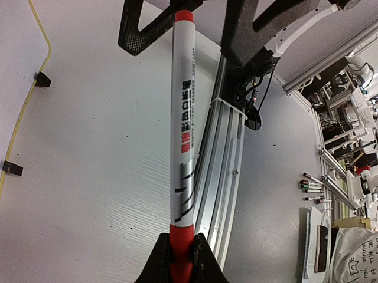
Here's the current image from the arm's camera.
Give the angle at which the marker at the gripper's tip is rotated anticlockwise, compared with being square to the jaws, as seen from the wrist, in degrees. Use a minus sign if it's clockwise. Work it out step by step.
Ends: upper (182, 10); lower (182, 282)
Axis, lower to upper (right, down, forward): [0.00, -1.00, 0.06]
Fingers: [-0.02, -0.45, 0.89]
Result: 0
